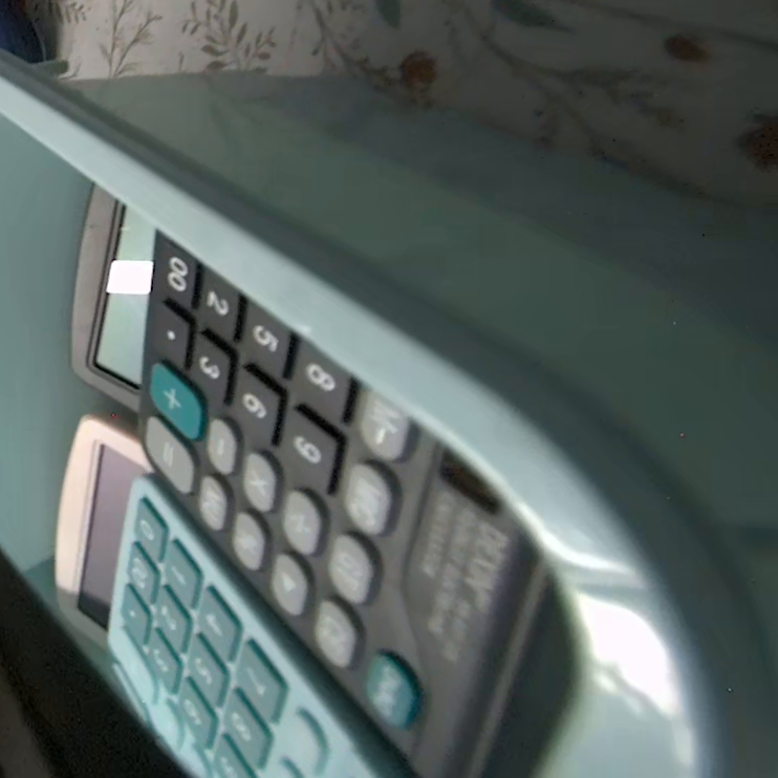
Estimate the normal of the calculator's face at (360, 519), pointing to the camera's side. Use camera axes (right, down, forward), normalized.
x=-0.67, y=0.26, z=-0.69
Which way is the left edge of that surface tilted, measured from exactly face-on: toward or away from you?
Away.
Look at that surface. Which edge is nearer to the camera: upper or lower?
Upper.
